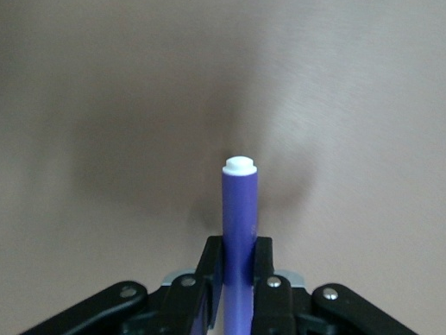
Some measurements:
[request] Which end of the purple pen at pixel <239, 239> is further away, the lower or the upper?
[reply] the lower end
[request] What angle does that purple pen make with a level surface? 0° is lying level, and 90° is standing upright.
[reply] 1 deg
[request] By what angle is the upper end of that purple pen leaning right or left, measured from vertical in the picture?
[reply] 2 deg right
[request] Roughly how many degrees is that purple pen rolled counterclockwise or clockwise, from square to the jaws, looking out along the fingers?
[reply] 3 deg clockwise
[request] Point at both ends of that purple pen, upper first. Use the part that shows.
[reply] <242, 156> and <237, 334>
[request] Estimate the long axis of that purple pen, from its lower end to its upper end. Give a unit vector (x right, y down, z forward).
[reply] (0.02, -0.97, -0.22)
